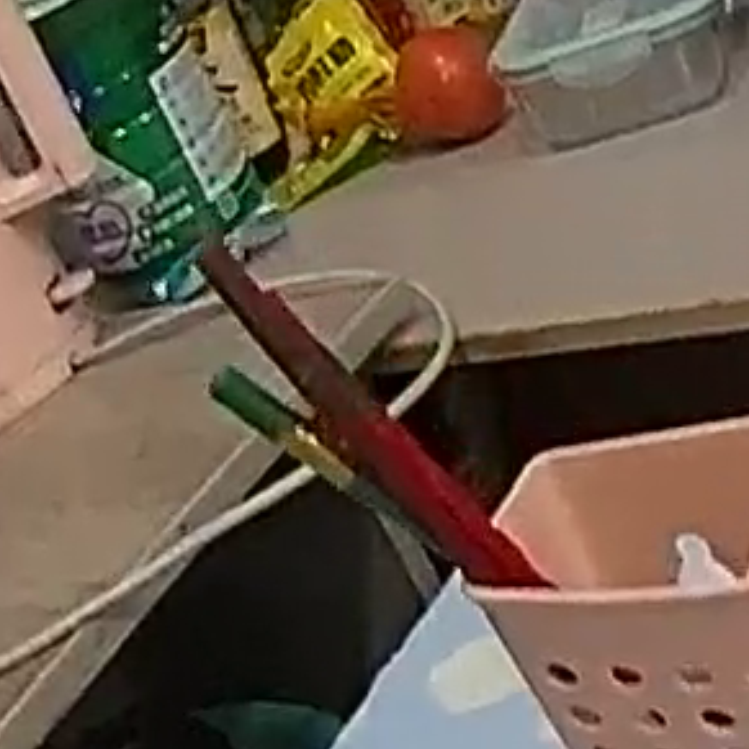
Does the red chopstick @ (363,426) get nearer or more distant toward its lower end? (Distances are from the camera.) more distant
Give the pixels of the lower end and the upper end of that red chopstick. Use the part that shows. (530,602) and (203,246)
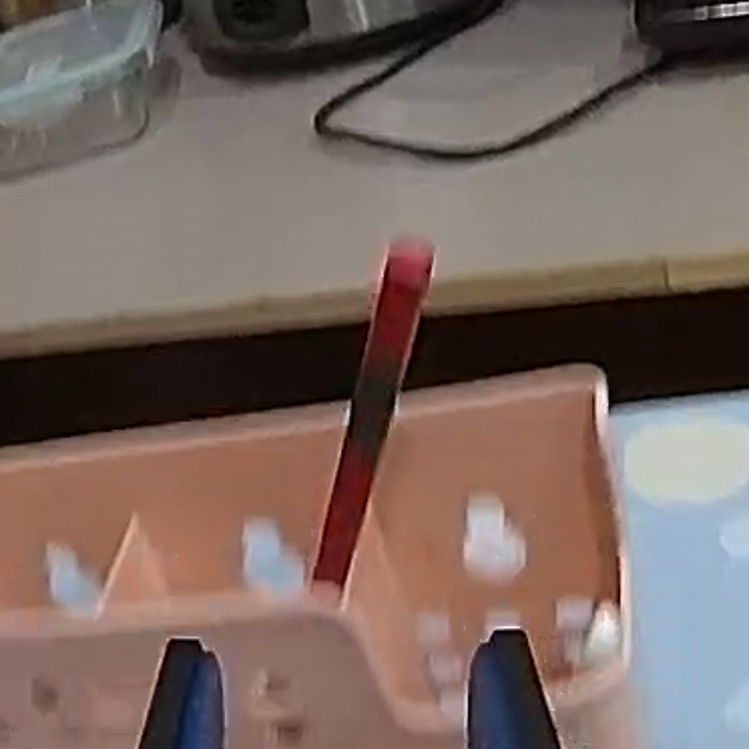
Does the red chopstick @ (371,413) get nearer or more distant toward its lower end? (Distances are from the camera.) more distant
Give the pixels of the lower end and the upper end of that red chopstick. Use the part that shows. (326,586) and (415,239)
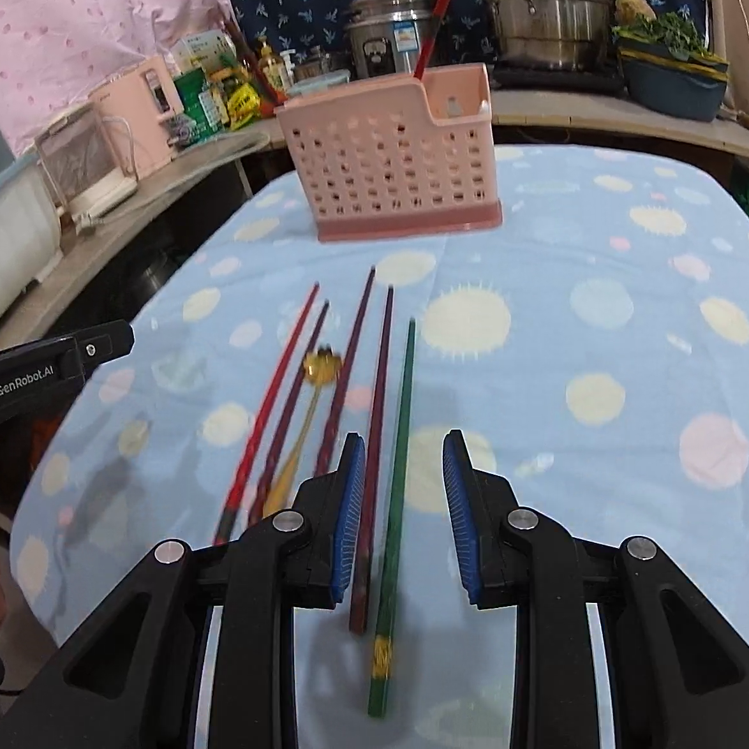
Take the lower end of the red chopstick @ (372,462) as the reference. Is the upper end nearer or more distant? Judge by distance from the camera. more distant
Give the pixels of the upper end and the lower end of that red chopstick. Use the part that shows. (390,287) and (357,634)
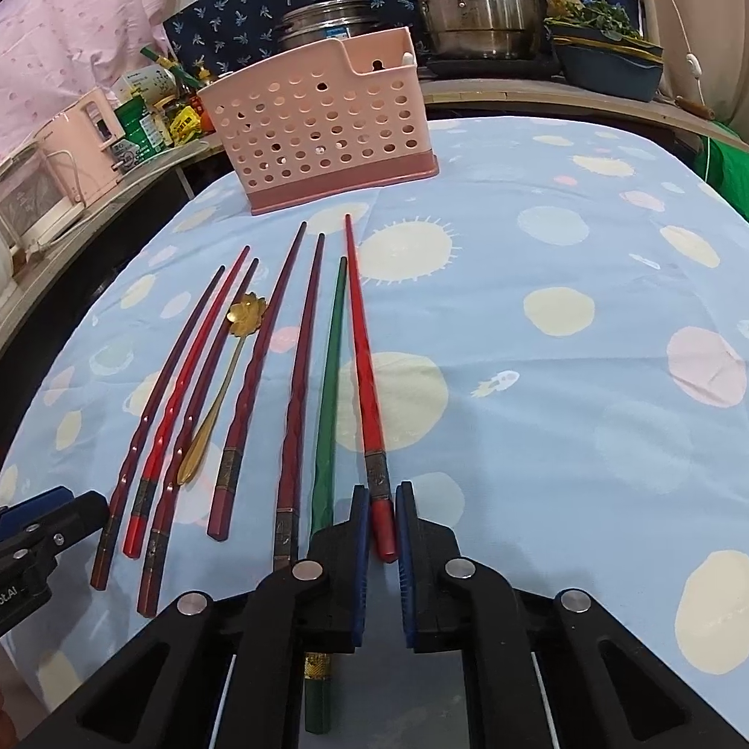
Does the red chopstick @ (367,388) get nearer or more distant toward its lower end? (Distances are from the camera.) nearer
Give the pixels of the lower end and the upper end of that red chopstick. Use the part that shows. (389,562) and (347,215)
